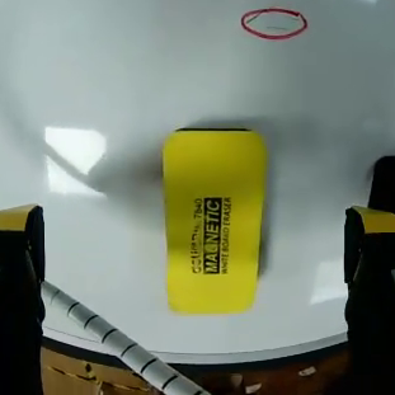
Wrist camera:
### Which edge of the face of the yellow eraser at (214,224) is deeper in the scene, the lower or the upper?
Lower.

